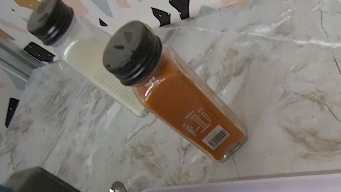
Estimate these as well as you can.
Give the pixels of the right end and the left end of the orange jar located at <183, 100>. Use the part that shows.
<237, 150> and <112, 35>
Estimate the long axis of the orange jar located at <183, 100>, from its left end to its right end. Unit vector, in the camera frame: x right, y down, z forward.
(0.71, 0.60, 0.37)
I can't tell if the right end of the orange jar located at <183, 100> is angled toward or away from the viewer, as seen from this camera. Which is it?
Away
